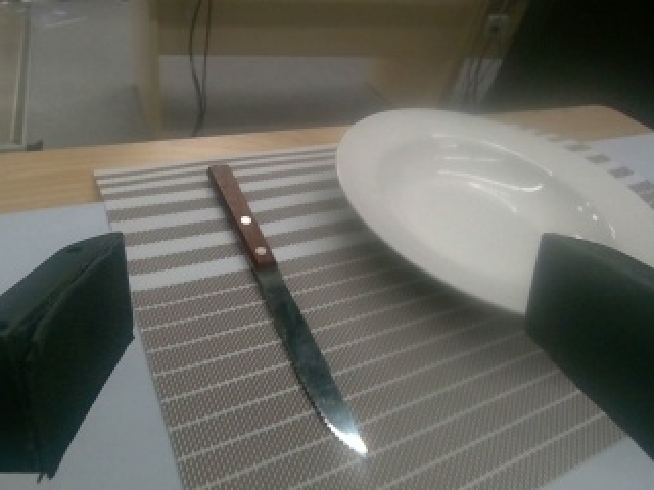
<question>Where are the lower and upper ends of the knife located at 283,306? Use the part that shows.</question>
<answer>355,459 and 216,165</answer>
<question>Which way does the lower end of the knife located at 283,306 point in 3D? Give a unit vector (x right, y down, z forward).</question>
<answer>[0.43, 0.70, -0.57]</answer>
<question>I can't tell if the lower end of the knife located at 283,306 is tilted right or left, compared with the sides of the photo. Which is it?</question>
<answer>right</answer>
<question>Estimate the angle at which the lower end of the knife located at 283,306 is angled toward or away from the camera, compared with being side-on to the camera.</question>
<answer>34 degrees toward the camera</answer>
